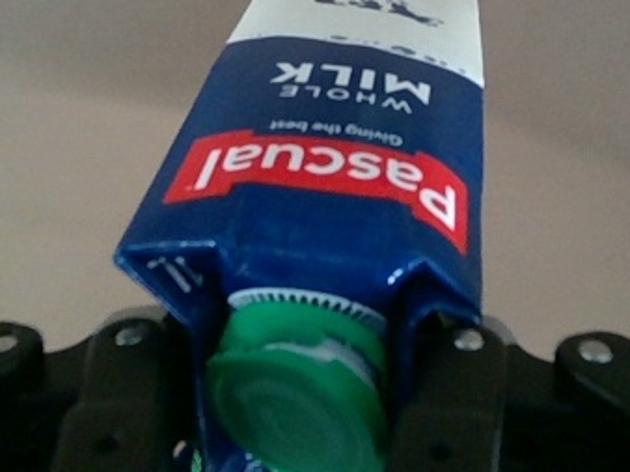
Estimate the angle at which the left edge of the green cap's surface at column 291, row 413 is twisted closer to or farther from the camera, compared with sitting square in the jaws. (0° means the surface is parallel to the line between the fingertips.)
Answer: 15 degrees farther
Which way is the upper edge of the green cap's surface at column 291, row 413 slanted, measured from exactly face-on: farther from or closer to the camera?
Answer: closer
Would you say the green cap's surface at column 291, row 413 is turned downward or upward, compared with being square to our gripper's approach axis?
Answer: down
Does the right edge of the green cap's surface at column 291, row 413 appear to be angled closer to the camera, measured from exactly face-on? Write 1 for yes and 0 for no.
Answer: 1
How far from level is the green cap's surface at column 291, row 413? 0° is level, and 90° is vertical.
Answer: 9 degrees
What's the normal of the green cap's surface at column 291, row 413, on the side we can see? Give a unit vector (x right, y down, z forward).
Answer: [-0.30, 0.62, -0.72]
